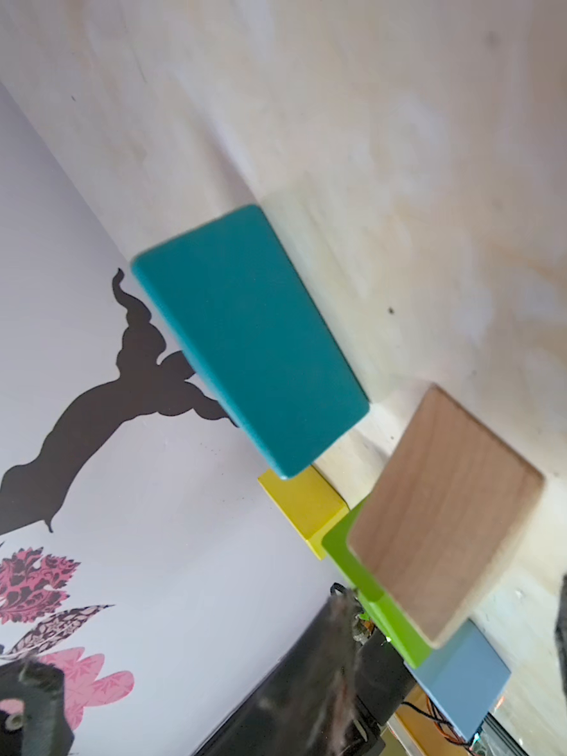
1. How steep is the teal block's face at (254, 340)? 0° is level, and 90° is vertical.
88°
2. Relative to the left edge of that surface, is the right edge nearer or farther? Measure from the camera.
Farther
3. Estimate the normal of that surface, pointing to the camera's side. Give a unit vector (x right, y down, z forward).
[0.25, 0.10, -0.96]
